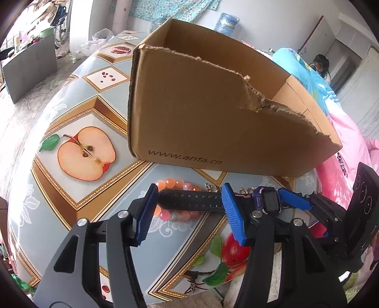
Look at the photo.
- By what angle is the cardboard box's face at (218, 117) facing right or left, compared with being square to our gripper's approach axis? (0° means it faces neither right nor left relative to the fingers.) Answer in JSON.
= {"direction": "right", "degrees": 1}
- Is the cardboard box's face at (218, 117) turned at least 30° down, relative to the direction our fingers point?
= Yes
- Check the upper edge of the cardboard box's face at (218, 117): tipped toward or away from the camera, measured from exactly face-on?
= Toward
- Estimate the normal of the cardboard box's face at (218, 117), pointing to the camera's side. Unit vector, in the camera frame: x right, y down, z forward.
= (0.01, 0.86, -0.51)
